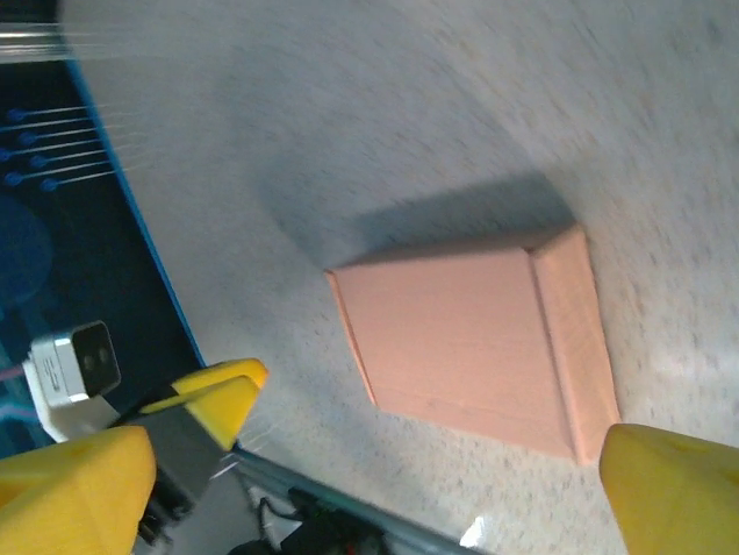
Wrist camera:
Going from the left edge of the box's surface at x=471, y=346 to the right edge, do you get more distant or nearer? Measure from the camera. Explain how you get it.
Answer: Normal (right, down, forward): [-0.72, 0.35, -0.61]
Result: Nearer
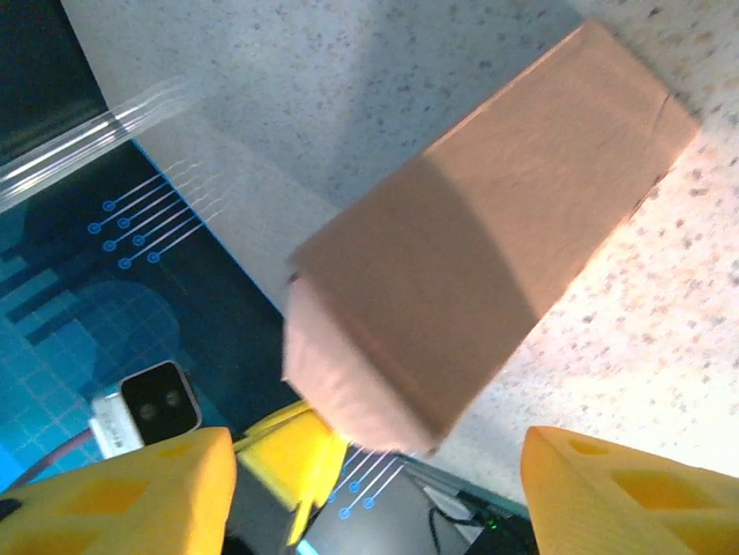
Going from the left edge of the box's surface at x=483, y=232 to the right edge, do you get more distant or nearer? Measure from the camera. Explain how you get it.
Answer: Normal (right, down, forward): [0.22, -0.22, -0.95]
Result: More distant
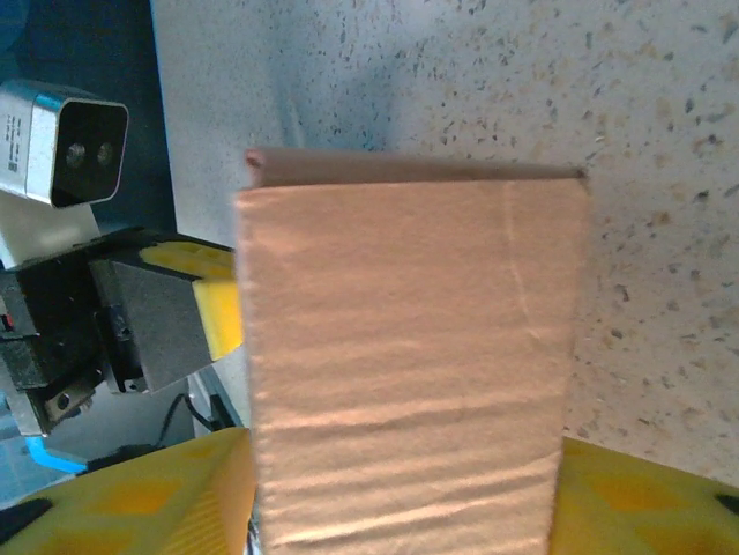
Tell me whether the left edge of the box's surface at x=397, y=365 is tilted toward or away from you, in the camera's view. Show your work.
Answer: Normal (right, down, forward): [0.12, 0.23, -0.97]
Result: Toward
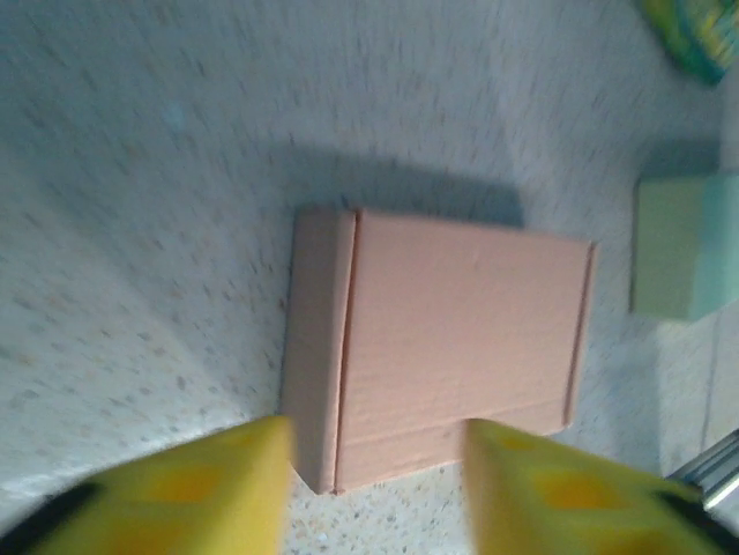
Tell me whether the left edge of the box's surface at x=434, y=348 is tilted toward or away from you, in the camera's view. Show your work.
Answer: Normal (right, down, forward): [0.54, 0.14, -0.83]
Result: Toward
